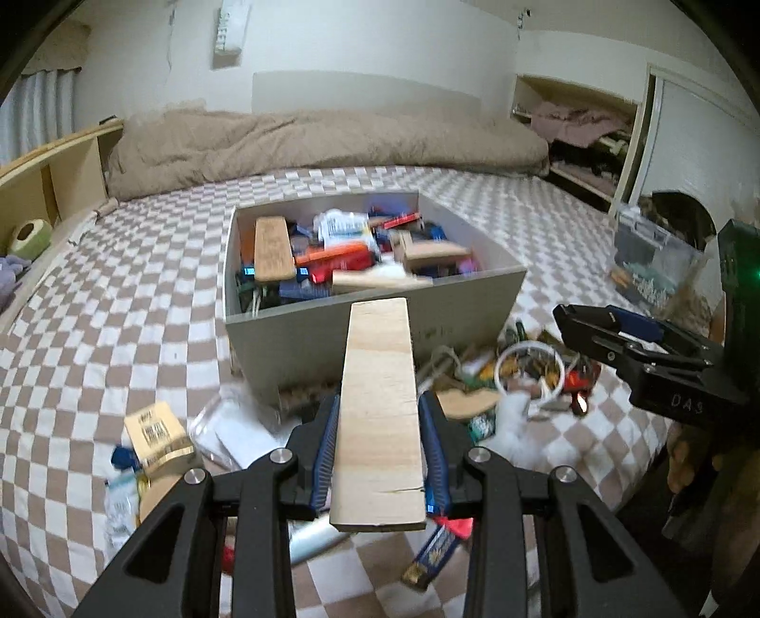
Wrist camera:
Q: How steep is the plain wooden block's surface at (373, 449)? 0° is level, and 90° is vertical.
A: 6°
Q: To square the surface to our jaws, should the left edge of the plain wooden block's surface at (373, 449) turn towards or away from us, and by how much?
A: turn it 2° towards us
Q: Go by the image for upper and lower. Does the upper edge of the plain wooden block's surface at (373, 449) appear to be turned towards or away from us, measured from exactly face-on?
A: away
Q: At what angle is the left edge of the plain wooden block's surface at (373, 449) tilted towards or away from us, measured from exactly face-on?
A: 2° away
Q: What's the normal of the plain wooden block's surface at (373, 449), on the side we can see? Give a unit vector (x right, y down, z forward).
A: (-0.02, -0.76, -0.65)
